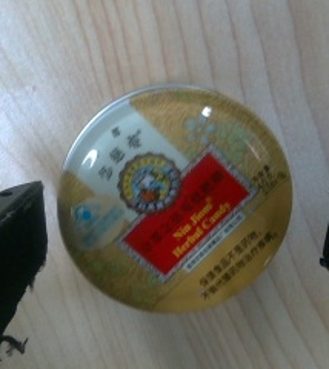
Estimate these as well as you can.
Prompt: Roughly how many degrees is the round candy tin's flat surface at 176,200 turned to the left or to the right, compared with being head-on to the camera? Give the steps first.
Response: Normal (right, down, forward): [0.12, 0.26, -0.96]
Result: Right by 9°

